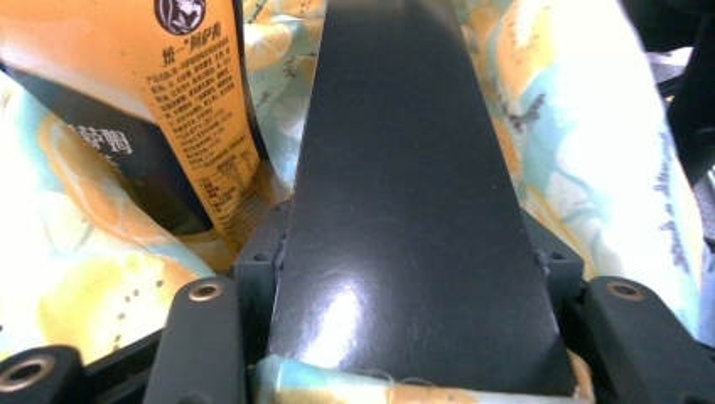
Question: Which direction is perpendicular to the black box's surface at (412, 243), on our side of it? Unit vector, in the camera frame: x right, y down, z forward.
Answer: x=0.00, y=-0.62, z=-0.78

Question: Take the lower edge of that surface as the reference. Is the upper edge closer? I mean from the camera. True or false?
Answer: False

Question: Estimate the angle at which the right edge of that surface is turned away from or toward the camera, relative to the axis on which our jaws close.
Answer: 0 degrees

